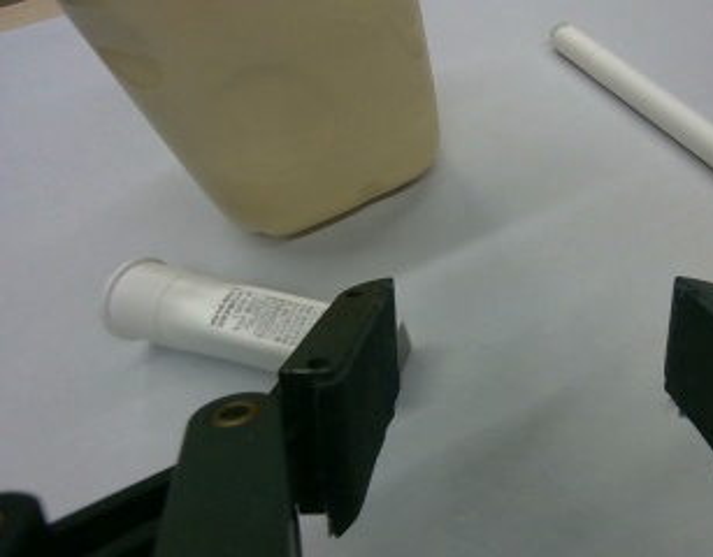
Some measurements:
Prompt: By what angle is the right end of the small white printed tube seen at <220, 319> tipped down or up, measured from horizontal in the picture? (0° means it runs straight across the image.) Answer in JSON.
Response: {"direction": "down", "degrees": 13}

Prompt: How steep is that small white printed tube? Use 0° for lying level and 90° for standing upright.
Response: 3 degrees

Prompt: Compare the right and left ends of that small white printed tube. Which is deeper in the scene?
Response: left

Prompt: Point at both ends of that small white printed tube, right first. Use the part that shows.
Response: <318, 342> and <104, 291>

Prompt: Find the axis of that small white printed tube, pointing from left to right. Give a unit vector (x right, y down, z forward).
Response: x=0.90, y=0.20, z=-0.39

